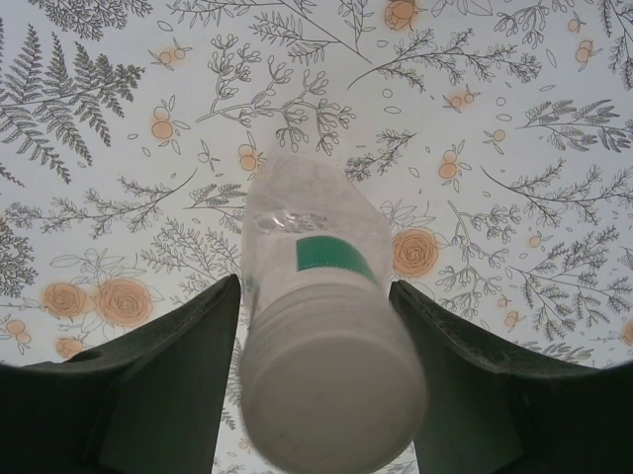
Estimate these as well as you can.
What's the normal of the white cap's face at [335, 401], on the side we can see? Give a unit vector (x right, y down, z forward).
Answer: x=0.11, y=0.16, z=-0.98
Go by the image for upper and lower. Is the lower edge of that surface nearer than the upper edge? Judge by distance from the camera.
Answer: no
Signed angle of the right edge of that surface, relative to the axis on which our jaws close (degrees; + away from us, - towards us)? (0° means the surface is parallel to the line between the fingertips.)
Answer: 7
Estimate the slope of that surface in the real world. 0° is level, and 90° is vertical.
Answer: 9°
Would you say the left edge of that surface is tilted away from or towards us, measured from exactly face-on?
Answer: towards
